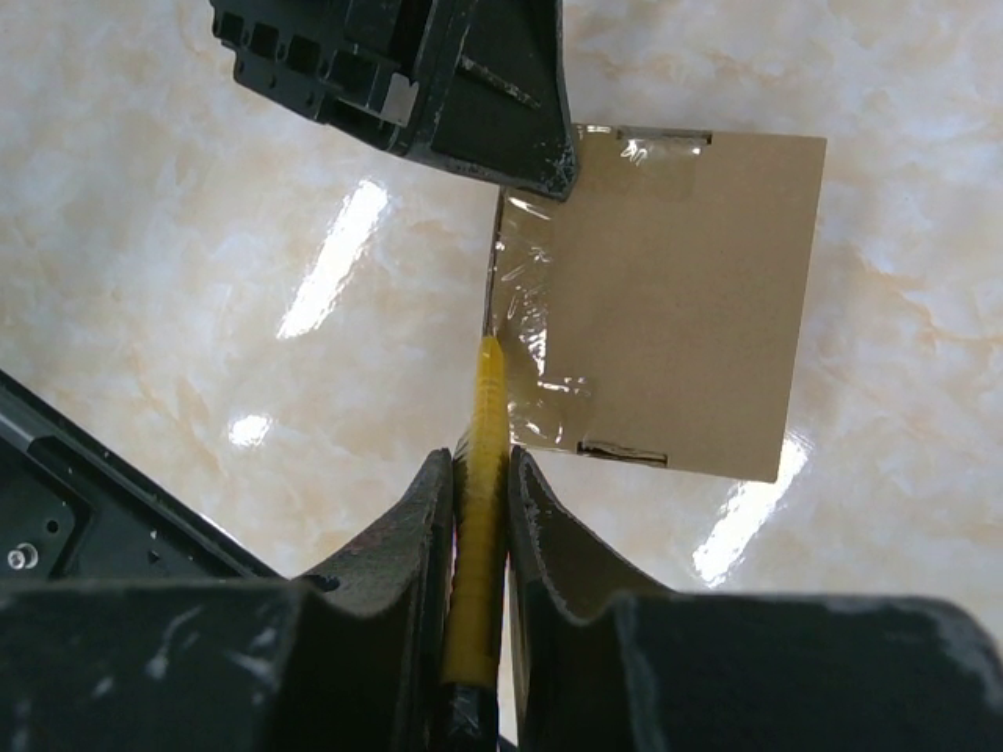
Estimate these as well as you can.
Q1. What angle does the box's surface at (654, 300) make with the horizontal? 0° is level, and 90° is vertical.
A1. 0 degrees

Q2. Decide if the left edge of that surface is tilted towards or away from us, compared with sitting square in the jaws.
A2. away from us

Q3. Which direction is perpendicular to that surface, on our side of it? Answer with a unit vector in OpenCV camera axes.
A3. [-0.17, 0.05, -0.98]

